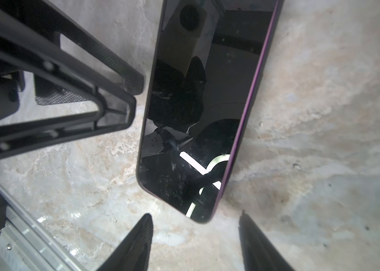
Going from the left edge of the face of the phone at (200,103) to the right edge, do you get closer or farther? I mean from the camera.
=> closer
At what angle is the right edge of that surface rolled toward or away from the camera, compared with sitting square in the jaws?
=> toward the camera by 22 degrees
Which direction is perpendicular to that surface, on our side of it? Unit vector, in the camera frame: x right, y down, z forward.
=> [-0.40, 0.12, -0.91]
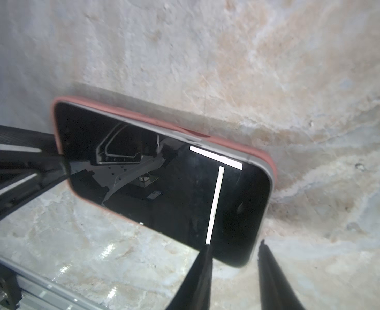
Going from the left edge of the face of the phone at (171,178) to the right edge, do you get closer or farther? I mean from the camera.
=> closer
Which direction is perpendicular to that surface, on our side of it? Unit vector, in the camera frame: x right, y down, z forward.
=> [-0.46, 0.35, -0.81]
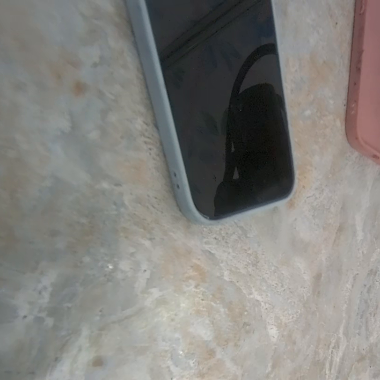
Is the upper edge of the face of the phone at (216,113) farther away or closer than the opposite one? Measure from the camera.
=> farther away
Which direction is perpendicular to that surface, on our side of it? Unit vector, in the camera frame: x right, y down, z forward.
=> [0.53, -0.13, -0.84]
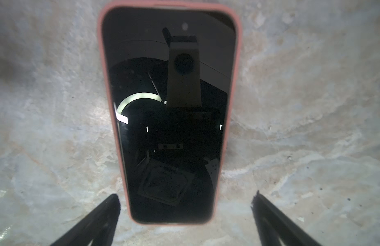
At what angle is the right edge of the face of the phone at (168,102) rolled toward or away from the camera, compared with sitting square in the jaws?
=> 0 degrees
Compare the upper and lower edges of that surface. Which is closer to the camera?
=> the upper edge
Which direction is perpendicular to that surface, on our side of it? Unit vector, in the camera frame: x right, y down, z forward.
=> [0.04, 0.33, -0.94]
